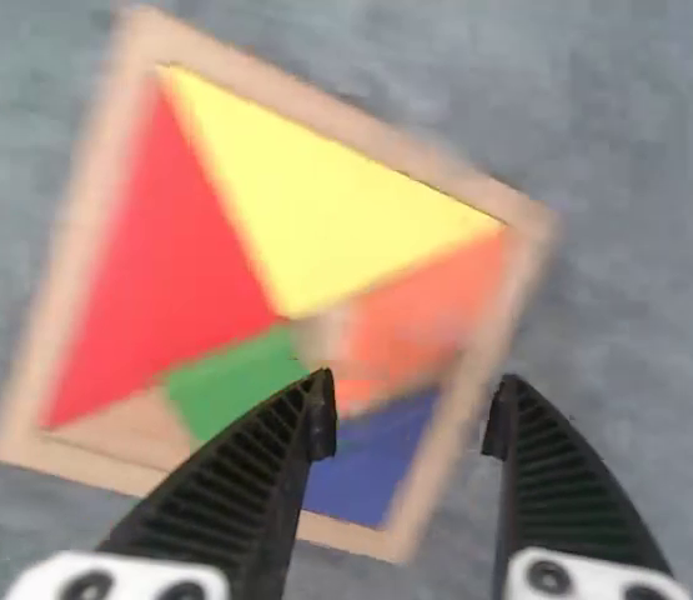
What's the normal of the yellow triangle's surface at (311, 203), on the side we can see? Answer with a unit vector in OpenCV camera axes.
x=0.19, y=0.26, z=-0.95

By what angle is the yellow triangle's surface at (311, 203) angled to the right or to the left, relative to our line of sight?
7 degrees to the right

